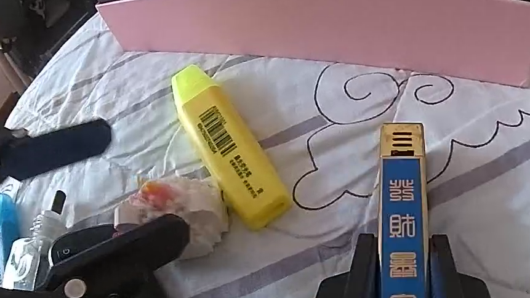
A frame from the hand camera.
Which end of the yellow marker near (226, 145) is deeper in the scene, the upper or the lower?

upper

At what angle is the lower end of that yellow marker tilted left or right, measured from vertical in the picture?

30 degrees right

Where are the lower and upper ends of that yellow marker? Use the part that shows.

(273, 220) and (184, 68)

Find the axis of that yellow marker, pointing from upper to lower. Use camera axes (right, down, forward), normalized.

(0.46, 0.65, -0.60)

